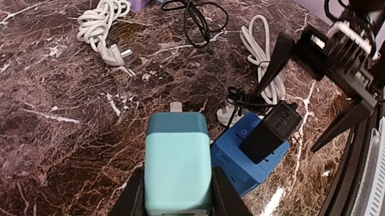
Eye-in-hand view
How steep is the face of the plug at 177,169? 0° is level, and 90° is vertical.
11 deg.
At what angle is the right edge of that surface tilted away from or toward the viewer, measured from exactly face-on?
1 deg away.
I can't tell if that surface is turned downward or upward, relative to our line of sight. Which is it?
Up.
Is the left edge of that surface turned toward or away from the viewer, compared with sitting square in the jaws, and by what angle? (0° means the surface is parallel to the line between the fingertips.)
1 deg toward.
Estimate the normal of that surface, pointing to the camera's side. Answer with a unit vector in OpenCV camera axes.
(0.05, -0.58, -0.82)
